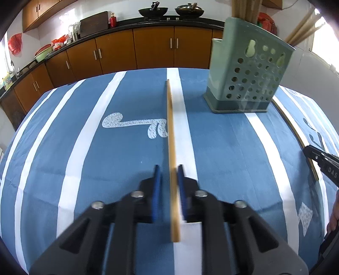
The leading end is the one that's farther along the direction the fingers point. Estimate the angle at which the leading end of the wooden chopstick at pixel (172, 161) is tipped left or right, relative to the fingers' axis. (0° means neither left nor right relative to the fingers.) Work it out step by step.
Ends: upper (168, 79); lower (176, 242)
Axis, lower to upper (right, down, forward): (-0.03, -0.78, 0.62)
Fingers: (-0.01, -0.26, 0.97)
Result: 2° left
